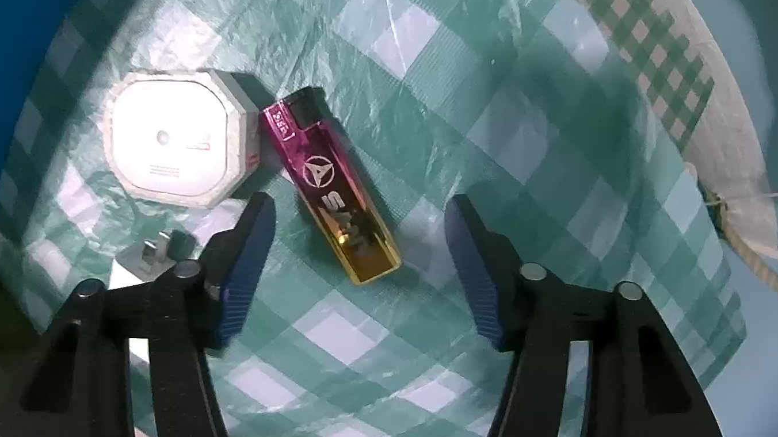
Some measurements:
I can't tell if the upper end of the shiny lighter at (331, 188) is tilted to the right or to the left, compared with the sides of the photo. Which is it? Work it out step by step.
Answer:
Ends: upper (285, 97); lower (380, 277)
Result: Left
